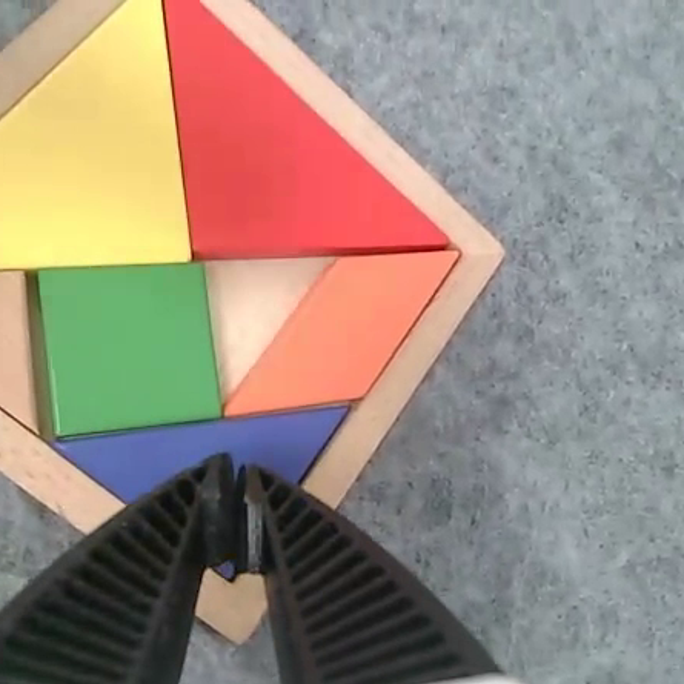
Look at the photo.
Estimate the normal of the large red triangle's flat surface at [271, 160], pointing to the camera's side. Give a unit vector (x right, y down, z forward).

x=0.39, y=-0.17, z=-0.91

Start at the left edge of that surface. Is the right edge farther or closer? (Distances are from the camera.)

Farther

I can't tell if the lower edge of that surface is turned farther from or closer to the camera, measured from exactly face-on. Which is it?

Closer to the camera

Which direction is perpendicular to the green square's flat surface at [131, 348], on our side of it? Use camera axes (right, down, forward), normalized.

x=0.41, y=-0.17, z=-0.90

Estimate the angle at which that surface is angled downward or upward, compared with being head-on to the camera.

9 degrees upward

